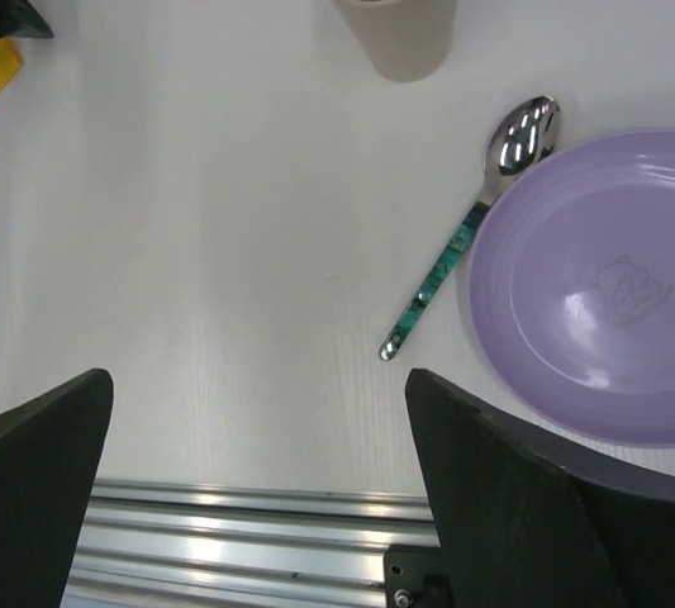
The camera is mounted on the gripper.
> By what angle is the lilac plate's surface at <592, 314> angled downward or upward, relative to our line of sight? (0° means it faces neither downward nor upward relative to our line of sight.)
0 deg
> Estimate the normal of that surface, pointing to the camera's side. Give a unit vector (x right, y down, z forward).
x=-0.22, y=-0.01, z=-0.98
